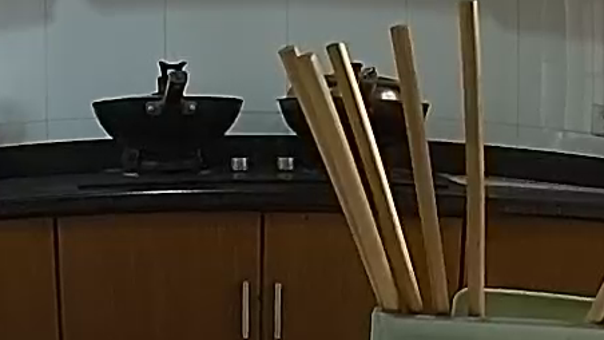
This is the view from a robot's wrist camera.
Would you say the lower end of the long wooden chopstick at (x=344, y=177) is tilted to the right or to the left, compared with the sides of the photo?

Right

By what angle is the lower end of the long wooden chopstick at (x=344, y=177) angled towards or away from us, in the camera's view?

24 degrees away

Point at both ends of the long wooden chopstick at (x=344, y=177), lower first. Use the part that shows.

(x=392, y=312) and (x=293, y=44)

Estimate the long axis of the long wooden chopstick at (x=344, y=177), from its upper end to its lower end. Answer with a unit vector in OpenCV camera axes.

[0.33, 0.87, 0.37]

